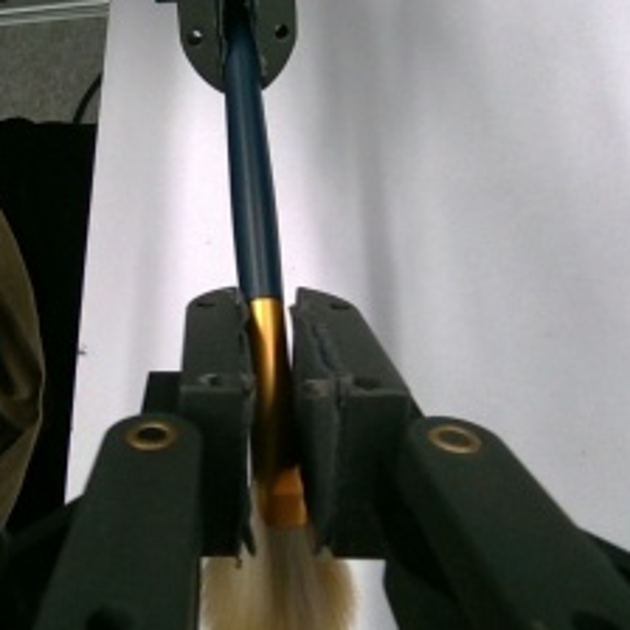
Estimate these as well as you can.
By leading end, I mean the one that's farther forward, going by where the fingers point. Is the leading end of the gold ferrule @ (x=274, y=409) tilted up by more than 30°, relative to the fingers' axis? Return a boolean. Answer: true
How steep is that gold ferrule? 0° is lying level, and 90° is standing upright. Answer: 7°
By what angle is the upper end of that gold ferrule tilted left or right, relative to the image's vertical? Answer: left by 3°
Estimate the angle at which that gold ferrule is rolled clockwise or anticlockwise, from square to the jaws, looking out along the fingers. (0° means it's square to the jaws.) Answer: anticlockwise by 2°
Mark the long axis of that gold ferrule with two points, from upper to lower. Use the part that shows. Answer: (x=267, y=298) and (x=280, y=527)
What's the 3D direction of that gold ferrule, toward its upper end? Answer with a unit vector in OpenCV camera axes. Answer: (-0.07, -0.97, 0.25)
